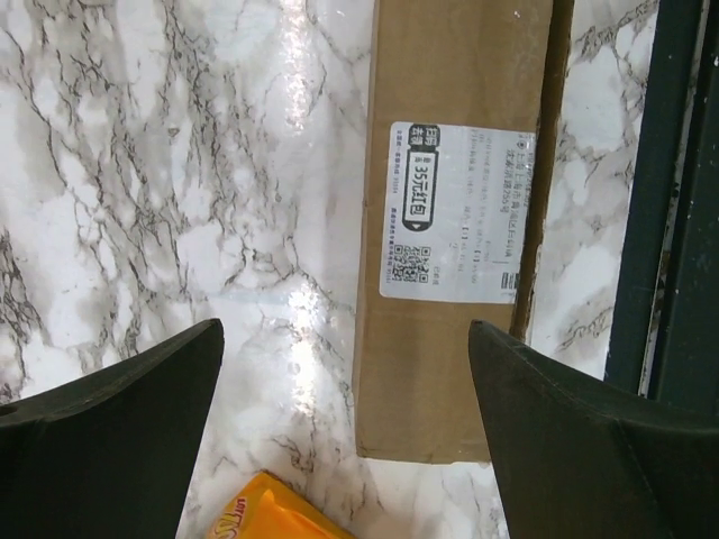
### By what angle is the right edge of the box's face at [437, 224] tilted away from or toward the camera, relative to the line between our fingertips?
2 deg away

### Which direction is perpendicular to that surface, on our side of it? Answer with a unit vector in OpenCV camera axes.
x=0.02, y=0.17, z=-0.99

